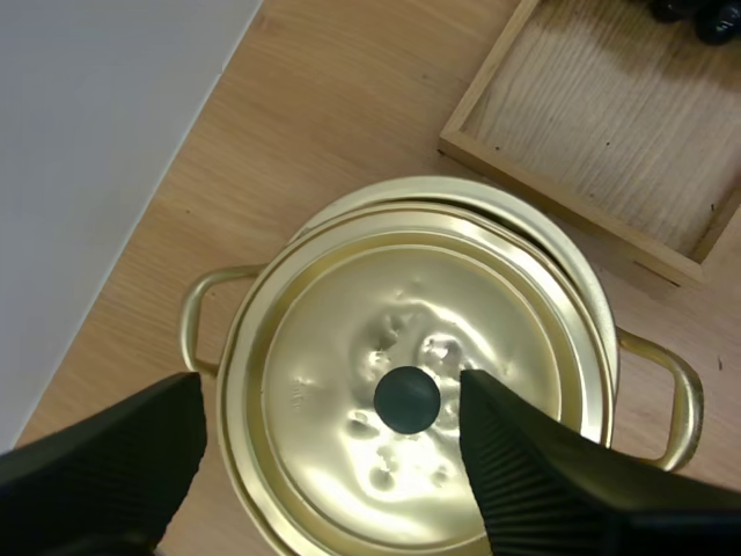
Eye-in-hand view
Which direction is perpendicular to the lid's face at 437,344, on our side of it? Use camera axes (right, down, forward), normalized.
[-0.11, -0.02, -0.99]
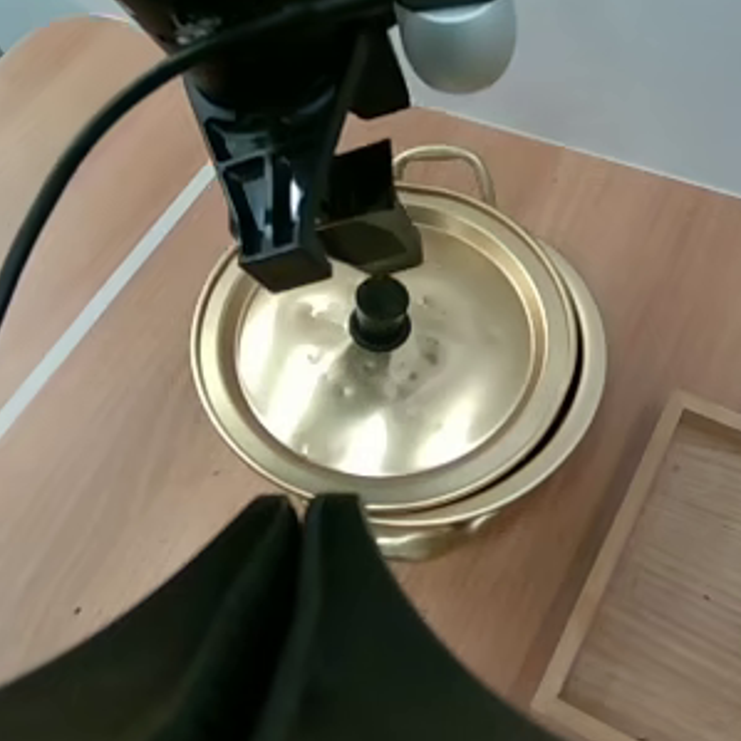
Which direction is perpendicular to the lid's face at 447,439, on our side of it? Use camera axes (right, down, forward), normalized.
[-0.15, -0.50, -0.85]
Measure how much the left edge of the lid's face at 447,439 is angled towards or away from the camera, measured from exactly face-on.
Away from the camera by 5 degrees.
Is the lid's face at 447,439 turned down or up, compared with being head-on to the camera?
Up.
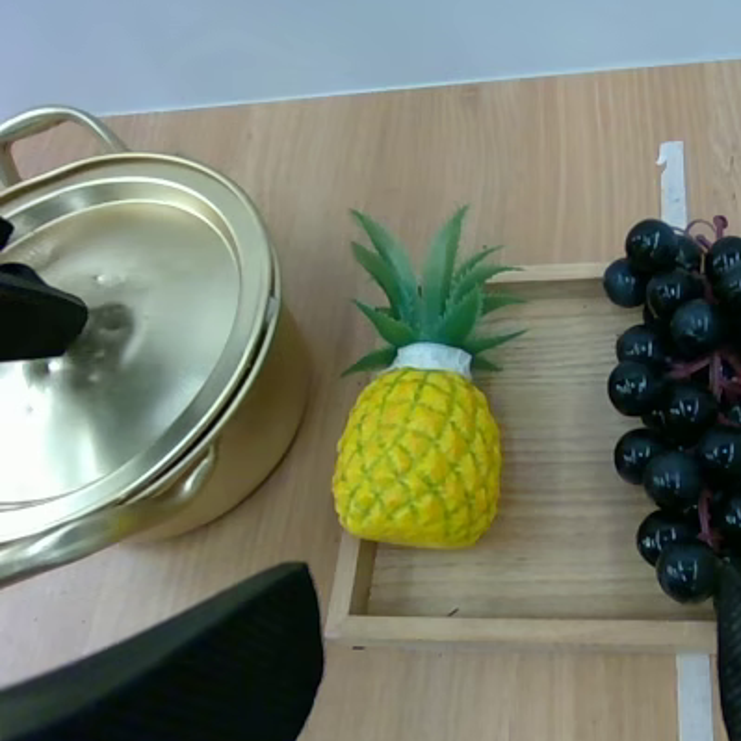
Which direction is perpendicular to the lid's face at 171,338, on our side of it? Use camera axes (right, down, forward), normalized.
[-0.36, -0.47, -0.81]
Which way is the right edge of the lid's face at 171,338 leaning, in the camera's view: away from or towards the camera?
Towards the camera.
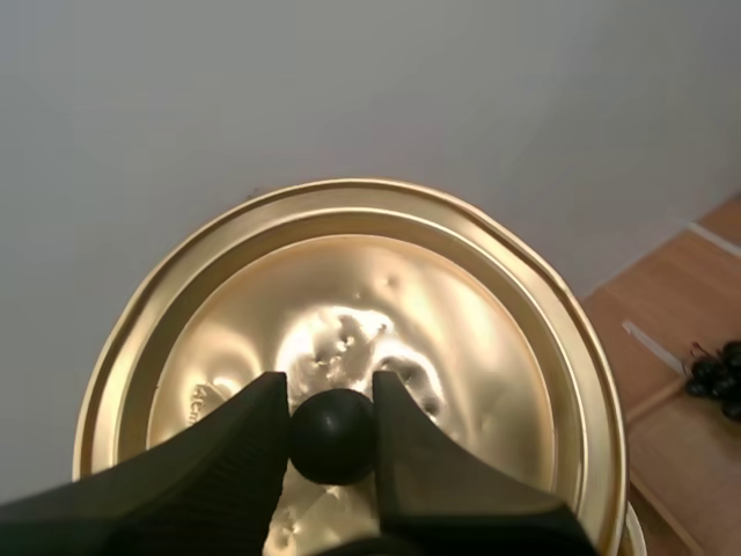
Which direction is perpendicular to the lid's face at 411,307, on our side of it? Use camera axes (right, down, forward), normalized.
[-0.07, -0.17, -0.98]
